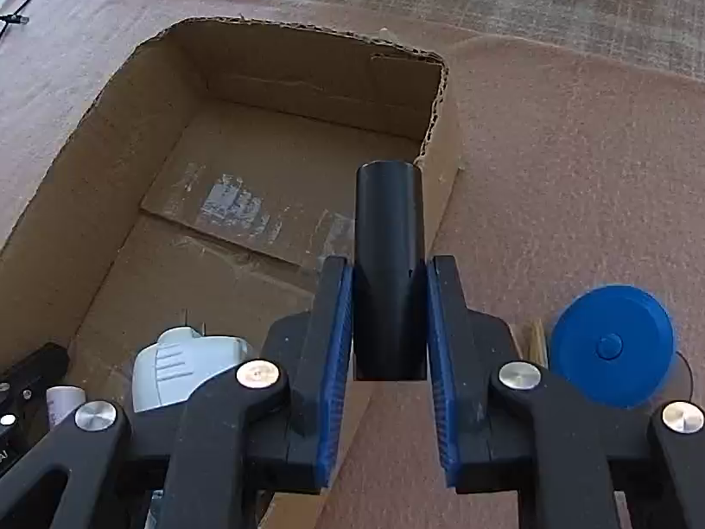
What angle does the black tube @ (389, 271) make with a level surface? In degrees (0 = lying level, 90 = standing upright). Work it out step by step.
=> Ends: lower (392, 381); upper (386, 160)
Axis, upper to lower (right, down, forward): [0.00, 0.97, -0.25]
Up: [-0.24, -0.37, -0.90]
Result: 7 degrees
